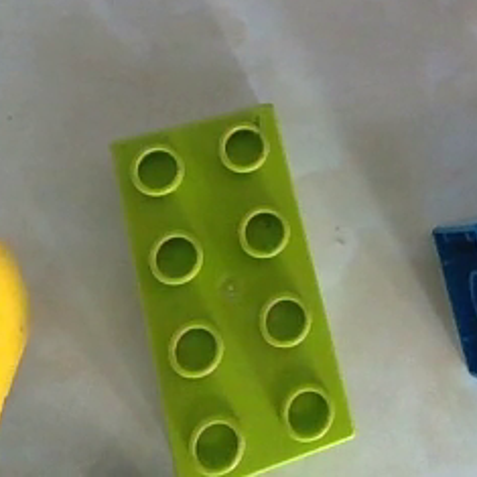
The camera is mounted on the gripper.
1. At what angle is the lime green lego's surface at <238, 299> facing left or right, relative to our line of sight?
1° right.
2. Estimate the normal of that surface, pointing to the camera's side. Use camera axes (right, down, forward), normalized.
x=0.02, y=-0.03, z=-1.00
